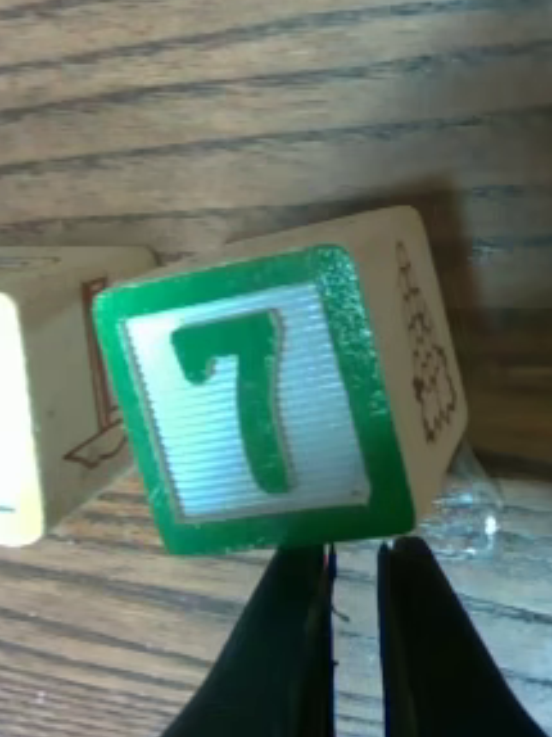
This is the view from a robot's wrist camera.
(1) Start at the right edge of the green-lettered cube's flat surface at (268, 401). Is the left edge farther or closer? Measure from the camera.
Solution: farther
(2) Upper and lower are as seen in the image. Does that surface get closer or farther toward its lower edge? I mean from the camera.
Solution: farther
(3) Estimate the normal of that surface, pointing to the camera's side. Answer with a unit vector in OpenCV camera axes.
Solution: (-0.34, 0.27, -0.90)
